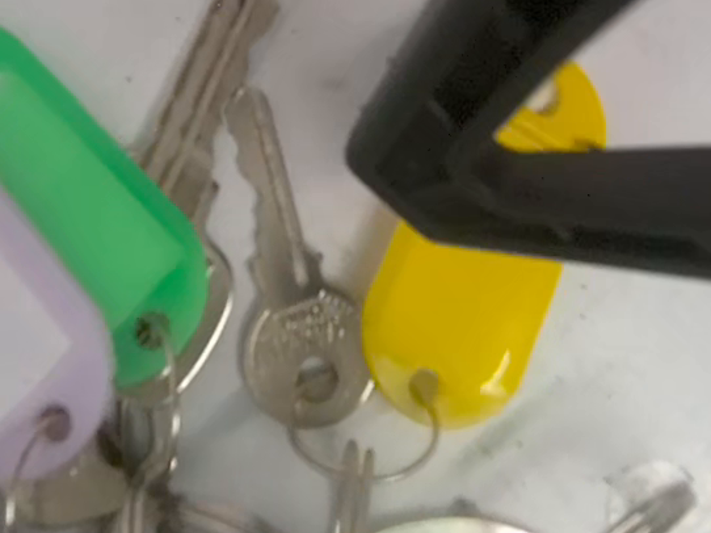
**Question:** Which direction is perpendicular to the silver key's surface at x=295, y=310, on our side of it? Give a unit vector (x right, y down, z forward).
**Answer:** x=0.13, y=-0.04, z=-0.99

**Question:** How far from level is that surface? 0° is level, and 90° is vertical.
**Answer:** 3°.

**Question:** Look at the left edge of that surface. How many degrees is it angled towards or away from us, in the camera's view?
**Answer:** 3° towards.

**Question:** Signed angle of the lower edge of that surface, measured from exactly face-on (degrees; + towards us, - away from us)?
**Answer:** 0

